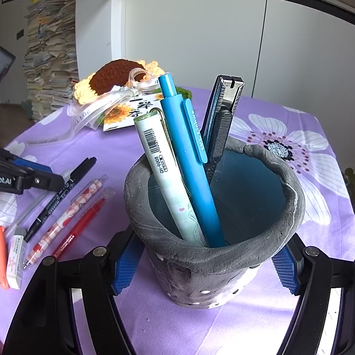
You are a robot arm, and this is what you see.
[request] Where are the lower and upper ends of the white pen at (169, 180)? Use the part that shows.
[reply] (197, 249) and (146, 110)
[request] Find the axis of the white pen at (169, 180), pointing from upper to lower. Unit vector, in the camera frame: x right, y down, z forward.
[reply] (0.32, 0.90, 0.30)
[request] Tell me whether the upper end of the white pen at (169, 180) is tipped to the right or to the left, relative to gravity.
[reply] to the left
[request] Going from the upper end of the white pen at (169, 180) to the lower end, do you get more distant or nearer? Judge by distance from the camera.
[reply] more distant
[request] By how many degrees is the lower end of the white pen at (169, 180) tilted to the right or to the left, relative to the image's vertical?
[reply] 20 degrees to the right
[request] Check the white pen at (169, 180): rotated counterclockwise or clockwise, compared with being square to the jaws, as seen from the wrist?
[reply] counterclockwise
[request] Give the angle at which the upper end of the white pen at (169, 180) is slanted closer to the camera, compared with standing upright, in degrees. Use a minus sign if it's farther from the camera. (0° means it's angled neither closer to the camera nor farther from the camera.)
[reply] -26
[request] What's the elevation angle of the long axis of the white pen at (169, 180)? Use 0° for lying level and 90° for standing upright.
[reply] 60 degrees
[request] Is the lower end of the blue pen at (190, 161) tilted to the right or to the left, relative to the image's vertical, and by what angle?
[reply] 16 degrees to the right
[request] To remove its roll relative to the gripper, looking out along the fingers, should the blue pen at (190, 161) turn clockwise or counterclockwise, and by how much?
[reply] turn it 14 degrees clockwise
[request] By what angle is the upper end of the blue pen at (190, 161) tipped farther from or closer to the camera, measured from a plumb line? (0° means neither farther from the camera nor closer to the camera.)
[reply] 25 degrees farther from the camera
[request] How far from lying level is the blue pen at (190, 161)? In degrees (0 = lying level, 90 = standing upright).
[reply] 60 degrees
